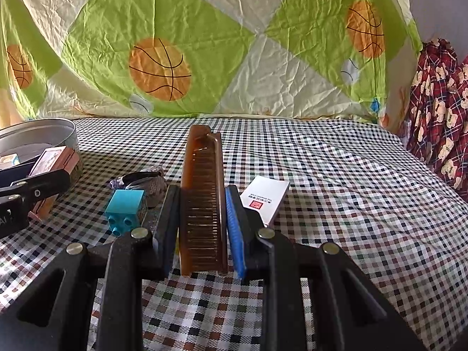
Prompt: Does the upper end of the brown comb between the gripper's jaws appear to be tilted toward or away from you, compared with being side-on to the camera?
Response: Away from me.

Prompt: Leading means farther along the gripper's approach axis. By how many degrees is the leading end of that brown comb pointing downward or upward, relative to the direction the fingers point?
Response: 34° upward.

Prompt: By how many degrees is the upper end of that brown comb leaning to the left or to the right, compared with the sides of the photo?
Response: 1° to the right.

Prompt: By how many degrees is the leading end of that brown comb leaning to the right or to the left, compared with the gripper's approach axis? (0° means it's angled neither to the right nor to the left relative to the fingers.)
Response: 1° to the right.

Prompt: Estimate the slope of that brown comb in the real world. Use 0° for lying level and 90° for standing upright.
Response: 28°.

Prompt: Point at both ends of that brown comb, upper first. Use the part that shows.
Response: x=203, y=124 and x=201, y=275

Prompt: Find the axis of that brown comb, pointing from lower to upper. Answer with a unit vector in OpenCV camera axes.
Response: [-0.07, -0.86, 0.50]

